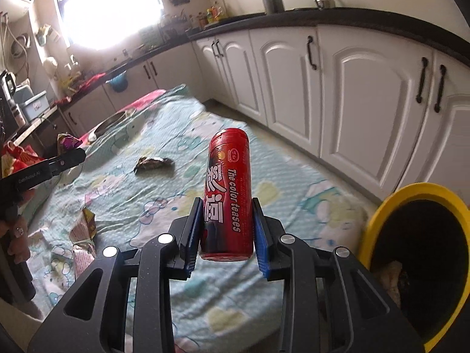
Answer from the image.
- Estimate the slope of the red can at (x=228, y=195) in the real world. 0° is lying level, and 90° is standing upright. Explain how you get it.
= Ends: upper (x=228, y=127); lower (x=228, y=261)
Axis, lower to upper (right, down, forward): x=-0.02, y=-0.85, z=0.53
Up: x=-0.22, y=-0.67, z=-0.71
Result: 11°
